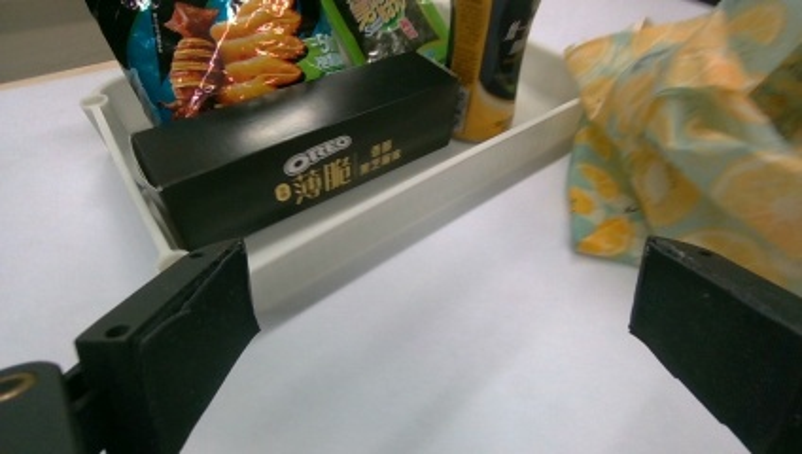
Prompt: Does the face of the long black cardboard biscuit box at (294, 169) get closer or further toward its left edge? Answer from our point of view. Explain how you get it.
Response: Normal (right, down, forward): x=0.62, y=0.60, z=-0.51
Result: Closer

